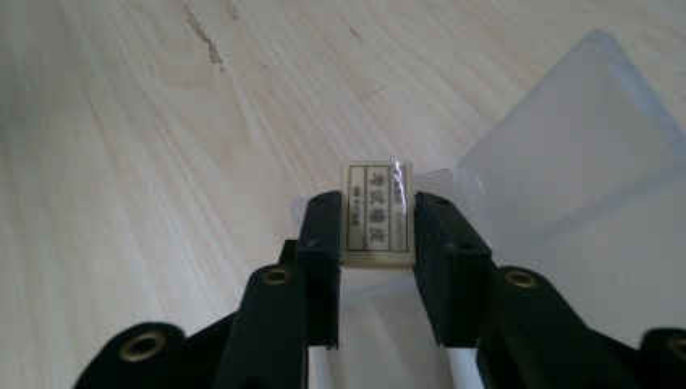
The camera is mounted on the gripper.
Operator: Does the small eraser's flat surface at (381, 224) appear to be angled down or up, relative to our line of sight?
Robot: up
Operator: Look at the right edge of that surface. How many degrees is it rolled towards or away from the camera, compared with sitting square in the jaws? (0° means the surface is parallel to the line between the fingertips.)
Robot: towards by 2 degrees
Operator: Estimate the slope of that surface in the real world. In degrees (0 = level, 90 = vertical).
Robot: 9 degrees
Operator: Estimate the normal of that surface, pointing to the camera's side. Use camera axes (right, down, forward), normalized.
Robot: x=-0.03, y=-0.28, z=-0.96
